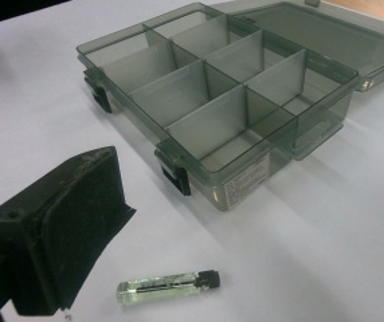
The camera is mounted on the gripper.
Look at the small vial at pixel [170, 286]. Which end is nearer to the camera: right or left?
Right.
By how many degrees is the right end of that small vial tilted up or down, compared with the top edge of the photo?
9° up.
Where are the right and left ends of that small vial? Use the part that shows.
[218, 278] and [117, 295]
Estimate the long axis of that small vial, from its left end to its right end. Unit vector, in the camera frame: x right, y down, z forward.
[0.96, -0.18, -0.21]
